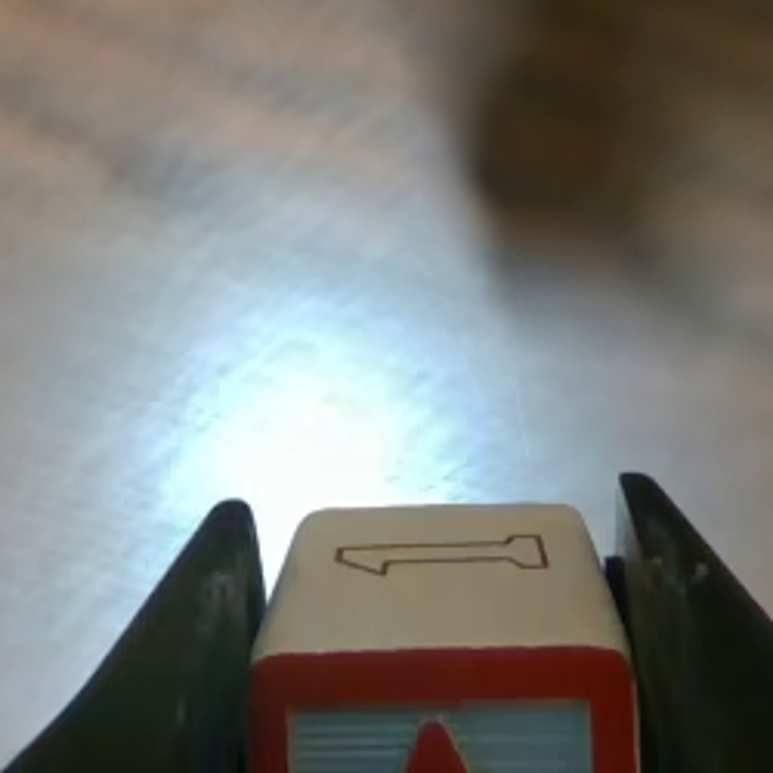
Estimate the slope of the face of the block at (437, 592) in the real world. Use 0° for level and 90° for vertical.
85°.
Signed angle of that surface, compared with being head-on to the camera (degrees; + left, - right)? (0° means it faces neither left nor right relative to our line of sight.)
1
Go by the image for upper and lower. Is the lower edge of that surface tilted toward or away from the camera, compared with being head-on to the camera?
Toward.
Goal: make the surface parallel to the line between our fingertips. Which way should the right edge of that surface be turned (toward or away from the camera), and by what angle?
Turn it away from the camera by 1°.
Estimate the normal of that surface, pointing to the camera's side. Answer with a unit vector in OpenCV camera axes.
(-0.02, -0.96, -0.29)
